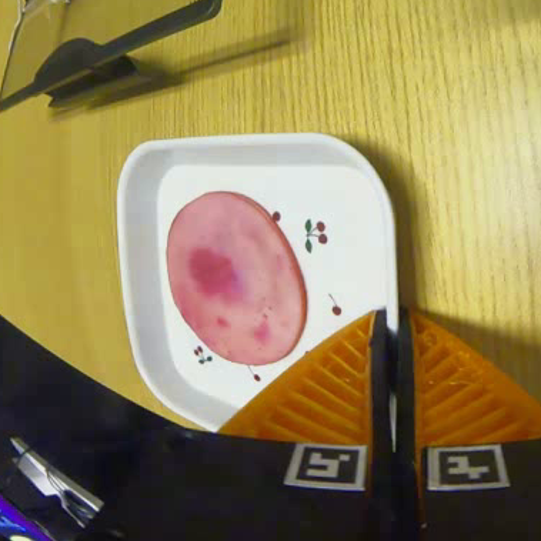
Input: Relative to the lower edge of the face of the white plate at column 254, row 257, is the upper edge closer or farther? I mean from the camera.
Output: Closer.
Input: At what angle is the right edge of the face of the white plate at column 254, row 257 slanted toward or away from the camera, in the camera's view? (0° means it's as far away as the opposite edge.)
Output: Toward by 38°.
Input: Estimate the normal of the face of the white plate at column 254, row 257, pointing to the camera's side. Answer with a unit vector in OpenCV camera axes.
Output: (-0.58, 0.19, -0.79)
